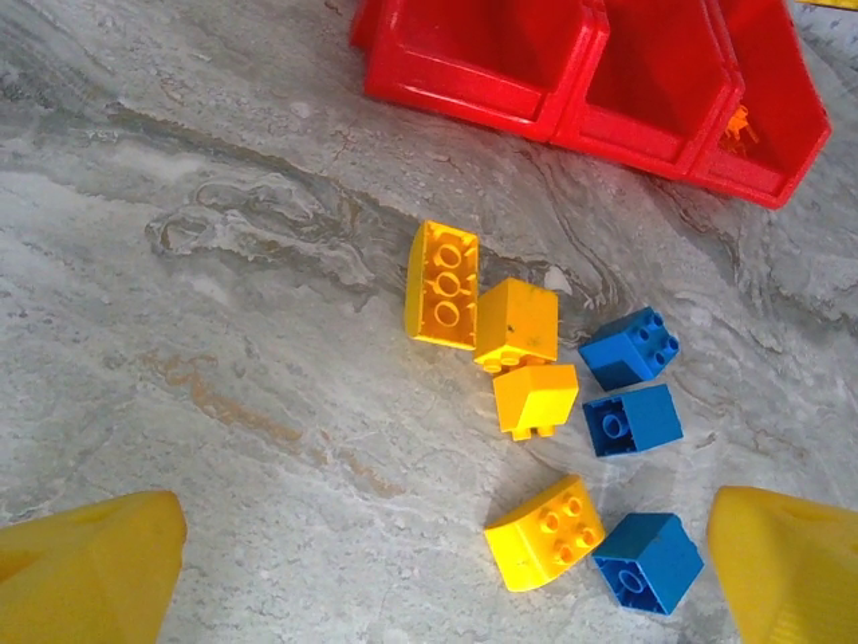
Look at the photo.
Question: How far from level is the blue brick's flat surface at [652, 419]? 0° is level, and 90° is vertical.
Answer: 2 degrees.

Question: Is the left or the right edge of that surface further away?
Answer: Right.

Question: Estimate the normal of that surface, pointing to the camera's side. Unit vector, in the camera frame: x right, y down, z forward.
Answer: [0.43, -0.27, -0.86]

